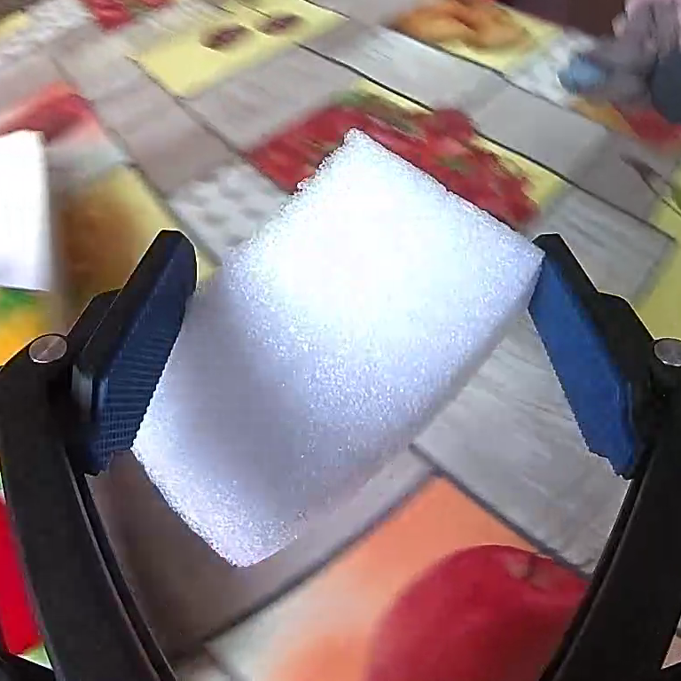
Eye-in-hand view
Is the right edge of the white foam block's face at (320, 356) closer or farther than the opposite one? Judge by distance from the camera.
Closer
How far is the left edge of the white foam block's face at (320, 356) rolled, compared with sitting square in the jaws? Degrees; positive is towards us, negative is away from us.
-8
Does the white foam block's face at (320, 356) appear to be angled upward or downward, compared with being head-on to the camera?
Up
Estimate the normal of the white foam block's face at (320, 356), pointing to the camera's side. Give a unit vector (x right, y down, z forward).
(-0.15, -0.23, -0.96)
